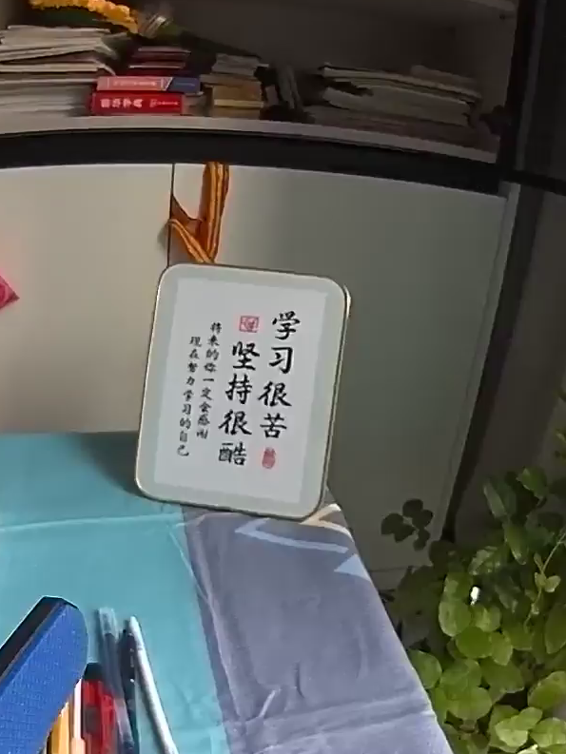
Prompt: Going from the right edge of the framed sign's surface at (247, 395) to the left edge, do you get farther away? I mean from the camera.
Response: Yes

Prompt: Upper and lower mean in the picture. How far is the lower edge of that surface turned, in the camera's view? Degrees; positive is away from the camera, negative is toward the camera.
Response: -1

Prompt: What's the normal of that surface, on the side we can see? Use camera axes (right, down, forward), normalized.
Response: x=-0.08, y=-0.04, z=-1.00

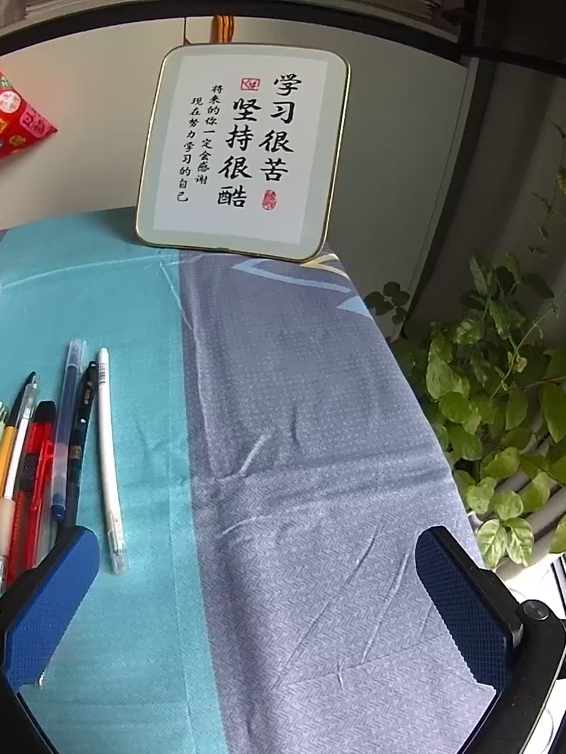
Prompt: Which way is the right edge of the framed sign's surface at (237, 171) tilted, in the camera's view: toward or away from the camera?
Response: Toward

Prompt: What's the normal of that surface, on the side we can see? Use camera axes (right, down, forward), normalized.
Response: x=-0.08, y=0.32, z=-0.94

